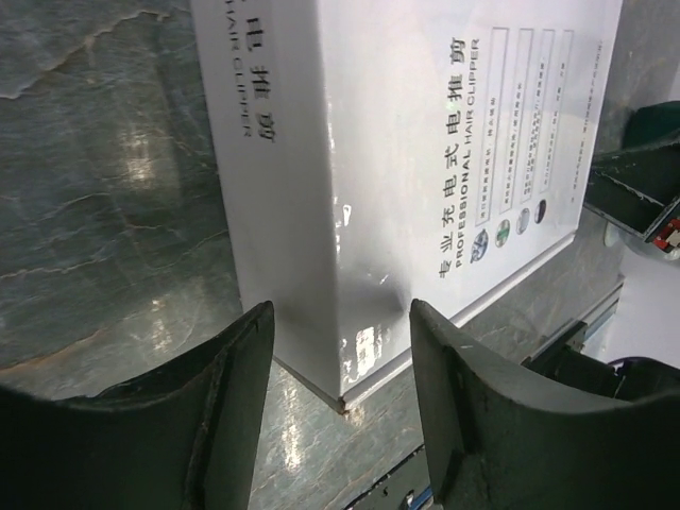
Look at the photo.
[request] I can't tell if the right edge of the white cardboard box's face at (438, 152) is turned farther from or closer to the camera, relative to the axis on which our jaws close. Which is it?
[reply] farther
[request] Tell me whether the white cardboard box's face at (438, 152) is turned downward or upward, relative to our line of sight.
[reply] down
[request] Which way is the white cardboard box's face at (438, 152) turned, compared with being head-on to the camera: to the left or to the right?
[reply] right
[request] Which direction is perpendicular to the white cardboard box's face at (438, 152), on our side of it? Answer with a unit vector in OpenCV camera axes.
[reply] x=0.68, y=0.26, z=-0.68
